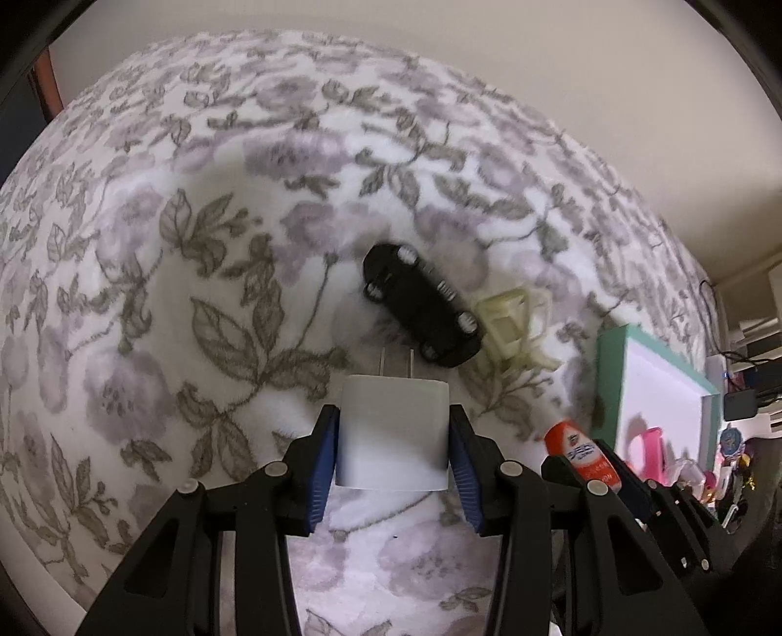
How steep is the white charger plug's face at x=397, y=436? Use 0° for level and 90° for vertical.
7°
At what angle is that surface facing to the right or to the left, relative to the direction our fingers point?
6° right
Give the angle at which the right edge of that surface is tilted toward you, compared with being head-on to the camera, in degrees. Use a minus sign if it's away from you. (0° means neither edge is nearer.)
-8
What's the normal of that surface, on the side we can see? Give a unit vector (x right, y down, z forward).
(0.11, -0.25, -0.96)
